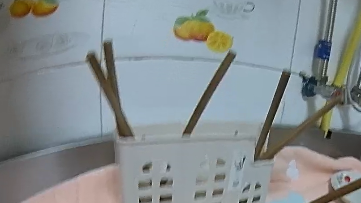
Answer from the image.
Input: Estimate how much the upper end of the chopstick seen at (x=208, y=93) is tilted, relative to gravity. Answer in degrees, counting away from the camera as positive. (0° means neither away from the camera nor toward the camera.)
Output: -16
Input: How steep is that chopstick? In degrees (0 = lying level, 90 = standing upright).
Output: 64 deg
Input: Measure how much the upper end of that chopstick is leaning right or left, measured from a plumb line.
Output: right by 21 deg
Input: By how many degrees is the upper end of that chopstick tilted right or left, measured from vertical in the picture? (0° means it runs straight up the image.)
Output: right by 30 deg
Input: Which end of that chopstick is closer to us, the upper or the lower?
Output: upper
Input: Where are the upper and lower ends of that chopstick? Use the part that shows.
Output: (x=233, y=52) and (x=185, y=136)
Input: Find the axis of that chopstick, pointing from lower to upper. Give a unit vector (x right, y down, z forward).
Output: [0.37, -0.83, -0.42]
